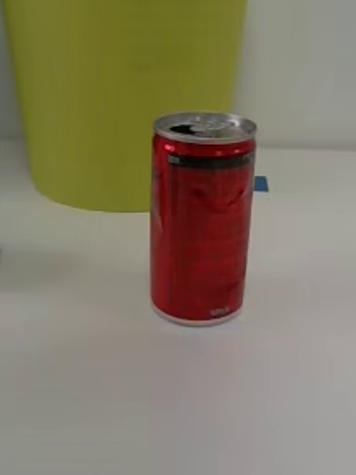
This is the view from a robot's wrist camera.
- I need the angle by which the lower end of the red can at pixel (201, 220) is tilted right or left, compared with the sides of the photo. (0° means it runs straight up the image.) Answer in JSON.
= {"direction": "left", "degrees": 3}
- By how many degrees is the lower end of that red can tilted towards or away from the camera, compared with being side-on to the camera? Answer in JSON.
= {"direction": "away", "degrees": 25}
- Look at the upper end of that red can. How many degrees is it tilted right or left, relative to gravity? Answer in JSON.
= {"direction": "none", "degrees": 0}
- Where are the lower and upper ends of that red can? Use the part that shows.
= (195, 324) and (206, 113)
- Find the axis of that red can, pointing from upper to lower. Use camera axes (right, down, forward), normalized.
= x=-0.03, y=0.90, z=0.44
